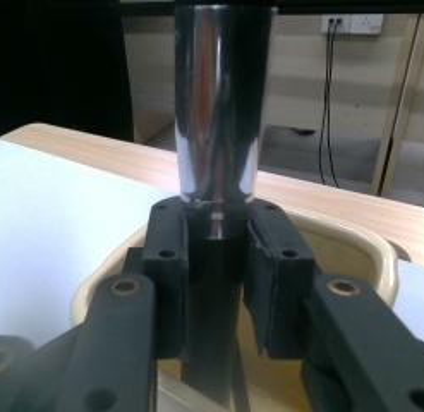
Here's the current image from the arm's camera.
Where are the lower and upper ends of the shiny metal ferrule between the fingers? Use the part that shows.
(215,238) and (220,5)
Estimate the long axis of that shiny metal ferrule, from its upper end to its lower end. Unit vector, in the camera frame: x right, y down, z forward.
(-0.02, 0.91, 0.42)
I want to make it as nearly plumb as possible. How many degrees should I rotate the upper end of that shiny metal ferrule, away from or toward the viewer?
turn it 11° toward the viewer
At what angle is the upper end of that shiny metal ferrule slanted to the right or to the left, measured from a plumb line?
4° right
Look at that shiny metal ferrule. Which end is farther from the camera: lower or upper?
lower
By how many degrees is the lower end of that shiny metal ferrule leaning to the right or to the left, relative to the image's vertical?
1° left
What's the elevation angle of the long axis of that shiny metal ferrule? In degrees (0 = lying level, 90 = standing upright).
78°
